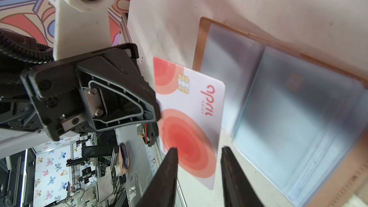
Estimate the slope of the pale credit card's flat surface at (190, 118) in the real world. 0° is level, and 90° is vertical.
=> 20 degrees
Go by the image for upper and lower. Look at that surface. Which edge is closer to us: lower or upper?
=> Upper
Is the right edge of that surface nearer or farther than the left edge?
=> Nearer
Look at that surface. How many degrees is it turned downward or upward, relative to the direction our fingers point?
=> Up by 6 degrees
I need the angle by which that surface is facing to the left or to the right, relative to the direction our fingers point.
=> Left by 37 degrees
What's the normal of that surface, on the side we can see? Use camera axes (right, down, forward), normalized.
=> [-0.65, 0.44, -0.62]
